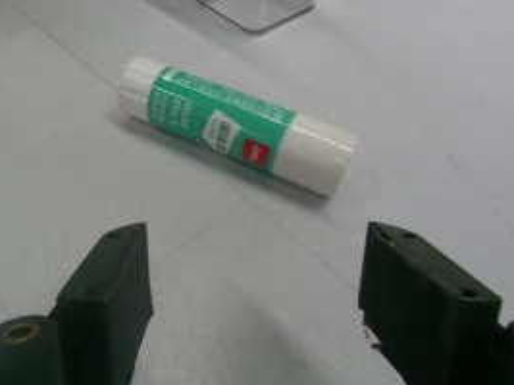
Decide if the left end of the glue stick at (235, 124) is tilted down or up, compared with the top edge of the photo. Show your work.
Ends: left (121, 80); right (346, 167)
Result: up
